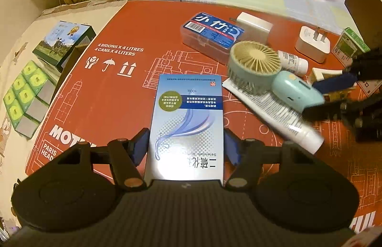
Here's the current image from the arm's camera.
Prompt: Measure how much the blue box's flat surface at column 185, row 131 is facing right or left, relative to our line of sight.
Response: 5 degrees left.

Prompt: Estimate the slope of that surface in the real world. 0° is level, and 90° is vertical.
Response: 4 degrees.

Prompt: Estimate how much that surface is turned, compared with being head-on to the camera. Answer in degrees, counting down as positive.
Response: -22

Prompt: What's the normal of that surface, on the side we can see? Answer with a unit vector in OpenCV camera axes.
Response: x=-0.06, y=-0.41, z=-0.91

